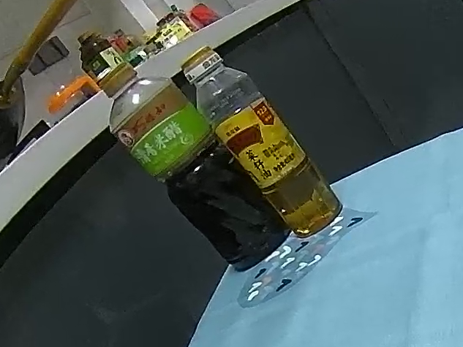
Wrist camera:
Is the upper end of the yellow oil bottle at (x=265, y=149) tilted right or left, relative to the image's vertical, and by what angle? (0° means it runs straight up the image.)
37 deg left.
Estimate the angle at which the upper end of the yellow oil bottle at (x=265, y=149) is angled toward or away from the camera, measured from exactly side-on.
11 deg toward.
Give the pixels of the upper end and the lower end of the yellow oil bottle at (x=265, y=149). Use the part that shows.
(x=207, y=71) and (x=323, y=228)
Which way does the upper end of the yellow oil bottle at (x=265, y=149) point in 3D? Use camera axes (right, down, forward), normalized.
x=-0.61, y=-0.77, z=-0.19
